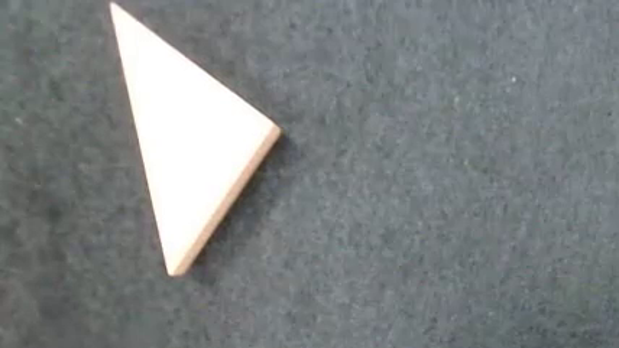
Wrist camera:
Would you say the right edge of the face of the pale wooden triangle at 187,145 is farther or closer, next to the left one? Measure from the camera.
closer
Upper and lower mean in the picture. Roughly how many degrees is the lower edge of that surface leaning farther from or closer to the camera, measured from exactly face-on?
5° closer to the camera
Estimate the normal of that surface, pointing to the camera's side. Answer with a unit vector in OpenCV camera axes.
x=-0.20, y=-0.06, z=-0.98
